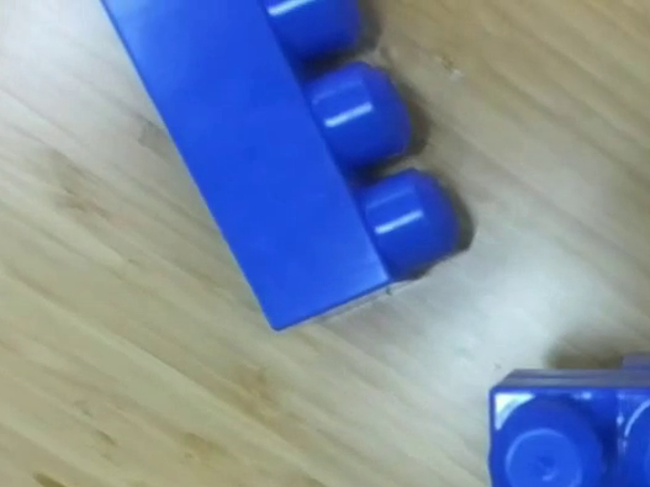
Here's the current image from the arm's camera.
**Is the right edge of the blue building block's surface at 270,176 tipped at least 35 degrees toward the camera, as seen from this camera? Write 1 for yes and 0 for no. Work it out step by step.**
Normal (right, down, forward): x=-0.34, y=0.00, z=-0.94
Result: 0

